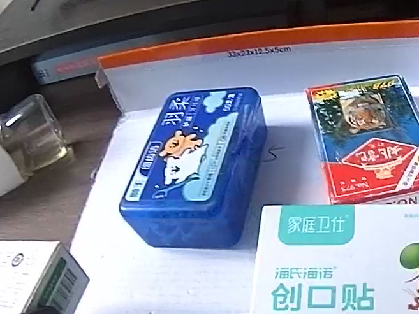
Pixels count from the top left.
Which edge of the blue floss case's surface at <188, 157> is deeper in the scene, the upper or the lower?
upper
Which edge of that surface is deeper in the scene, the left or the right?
left
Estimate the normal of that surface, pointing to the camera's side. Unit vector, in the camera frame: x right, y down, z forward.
[-0.31, -0.67, -0.68]
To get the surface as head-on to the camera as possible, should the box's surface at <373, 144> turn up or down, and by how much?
turn it 44 degrees down
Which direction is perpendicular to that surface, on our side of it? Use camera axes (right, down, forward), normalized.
[-0.29, -0.68, -0.67]
